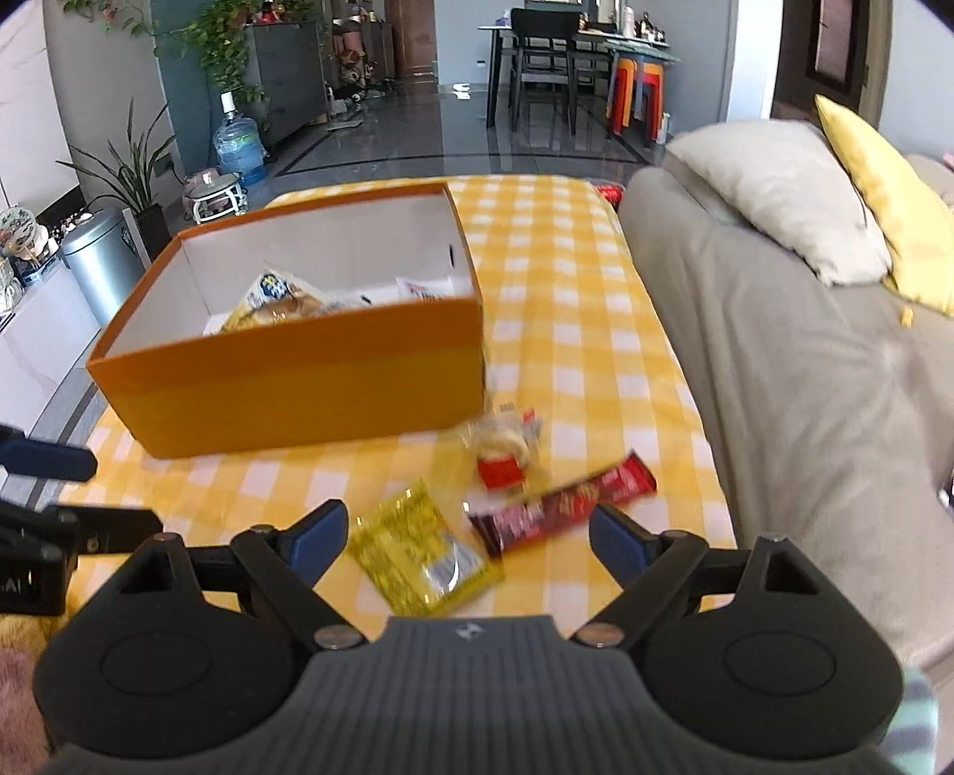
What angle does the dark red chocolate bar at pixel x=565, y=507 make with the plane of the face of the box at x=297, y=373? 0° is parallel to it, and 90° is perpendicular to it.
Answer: 14 degrees
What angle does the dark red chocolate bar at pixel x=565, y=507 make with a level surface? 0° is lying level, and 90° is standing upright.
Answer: 1 degree
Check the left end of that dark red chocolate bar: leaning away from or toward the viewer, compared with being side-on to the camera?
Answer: toward
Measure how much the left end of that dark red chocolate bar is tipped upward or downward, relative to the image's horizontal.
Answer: down by 22 degrees
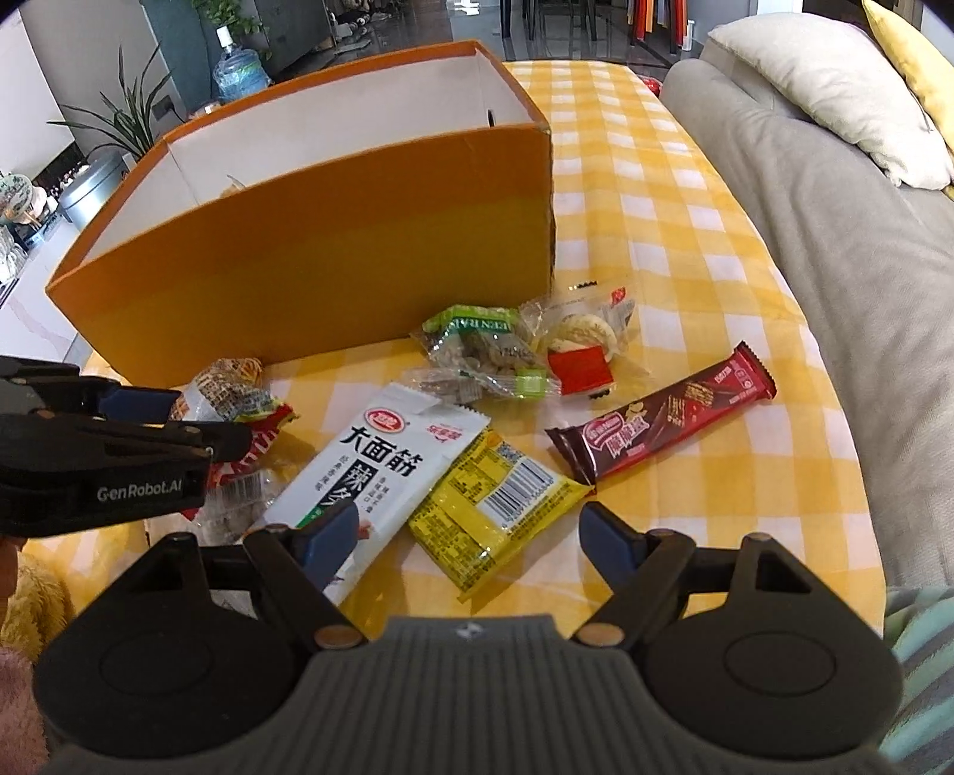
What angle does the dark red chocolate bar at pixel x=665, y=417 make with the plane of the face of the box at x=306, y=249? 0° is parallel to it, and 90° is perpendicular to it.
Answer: 14 degrees
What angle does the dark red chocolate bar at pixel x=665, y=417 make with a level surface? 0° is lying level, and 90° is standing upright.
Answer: 1 degree
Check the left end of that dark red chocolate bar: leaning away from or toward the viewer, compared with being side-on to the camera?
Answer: toward
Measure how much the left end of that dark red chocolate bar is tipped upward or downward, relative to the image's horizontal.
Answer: down by 26 degrees
